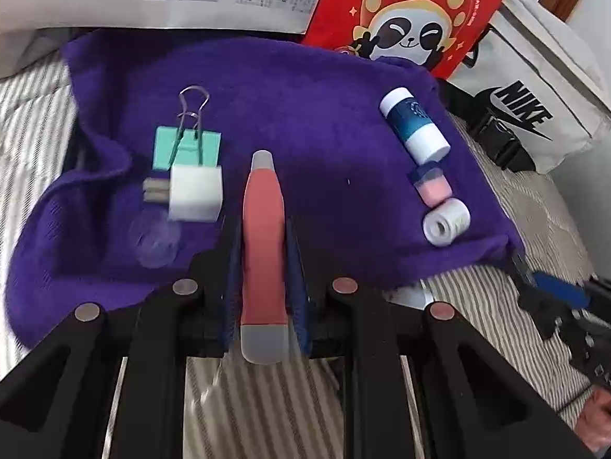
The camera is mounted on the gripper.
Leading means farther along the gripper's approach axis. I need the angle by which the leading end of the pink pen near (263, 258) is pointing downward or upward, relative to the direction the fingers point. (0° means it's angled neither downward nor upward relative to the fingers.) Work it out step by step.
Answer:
Ends: upper (261, 150); lower (265, 364)
Axis, lower to upper (right, down, forward): (-0.07, -0.96, 0.27)
Fingers: (-0.14, -0.51, 0.85)
Result: Up by 43°
